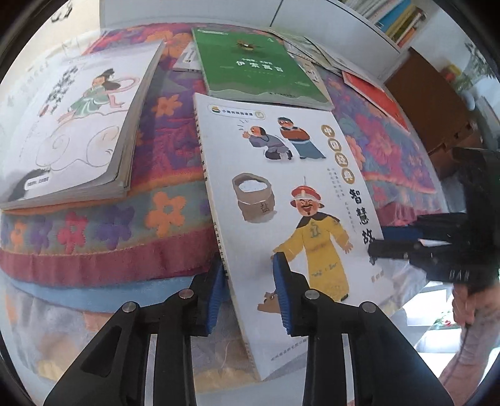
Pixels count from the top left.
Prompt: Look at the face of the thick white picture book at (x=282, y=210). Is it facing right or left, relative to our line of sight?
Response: right

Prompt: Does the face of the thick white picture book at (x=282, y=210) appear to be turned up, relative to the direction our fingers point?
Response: yes

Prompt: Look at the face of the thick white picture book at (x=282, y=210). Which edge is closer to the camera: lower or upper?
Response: lower

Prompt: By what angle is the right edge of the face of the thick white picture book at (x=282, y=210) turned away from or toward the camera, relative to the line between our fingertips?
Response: away by 15°

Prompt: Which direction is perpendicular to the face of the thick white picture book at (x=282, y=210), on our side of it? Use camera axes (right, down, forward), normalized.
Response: [0.28, -0.34, -0.90]

